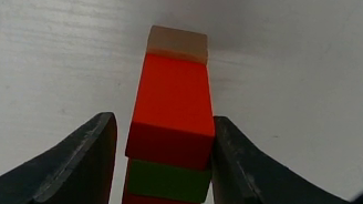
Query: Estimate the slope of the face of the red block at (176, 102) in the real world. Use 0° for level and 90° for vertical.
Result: 89 degrees
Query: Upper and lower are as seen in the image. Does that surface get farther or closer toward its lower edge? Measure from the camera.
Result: closer
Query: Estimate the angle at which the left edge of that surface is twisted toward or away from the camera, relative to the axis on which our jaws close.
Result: 9 degrees toward the camera
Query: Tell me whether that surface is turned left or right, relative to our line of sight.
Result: right
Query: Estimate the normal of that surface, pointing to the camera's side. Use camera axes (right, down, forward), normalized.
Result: x=0.17, y=-0.87, z=-0.47
